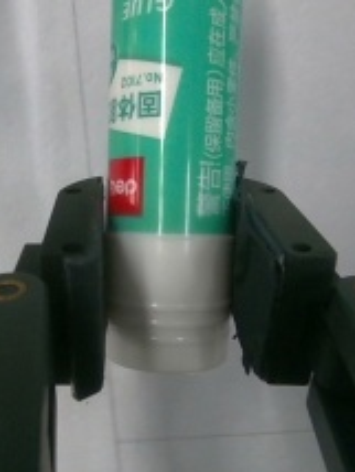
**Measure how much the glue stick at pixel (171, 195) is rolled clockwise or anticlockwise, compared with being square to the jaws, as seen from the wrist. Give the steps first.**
Ends: upper (179, 1); lower (163, 370)
Axis, lower to upper (right, down, forward): (0.04, -1.00, -0.04)
Fingers: (-0.09, -0.24, 0.97)
Result: clockwise by 2 degrees

